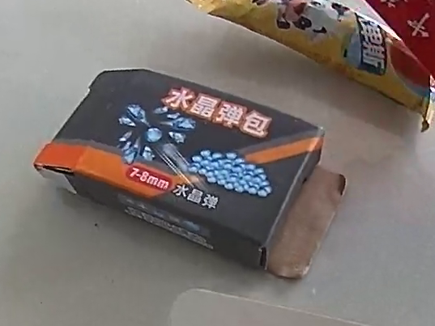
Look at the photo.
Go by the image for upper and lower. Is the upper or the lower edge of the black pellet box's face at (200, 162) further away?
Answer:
The upper edge
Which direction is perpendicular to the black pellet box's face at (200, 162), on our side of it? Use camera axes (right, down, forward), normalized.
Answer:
x=-0.04, y=-0.52, z=-0.85
